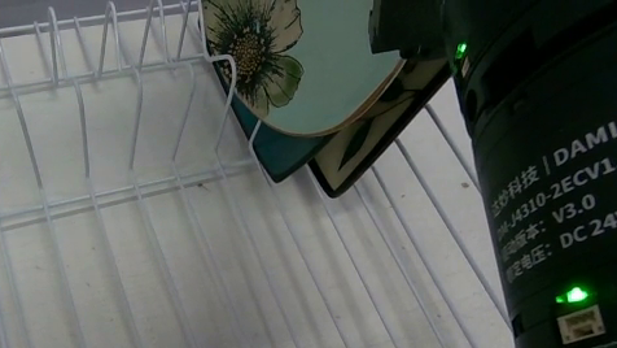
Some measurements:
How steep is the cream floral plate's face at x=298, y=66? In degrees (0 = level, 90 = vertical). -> 64°
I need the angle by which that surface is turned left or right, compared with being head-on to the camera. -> left by 39°
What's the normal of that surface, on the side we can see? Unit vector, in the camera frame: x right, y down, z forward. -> [-0.61, 0.00, -0.79]
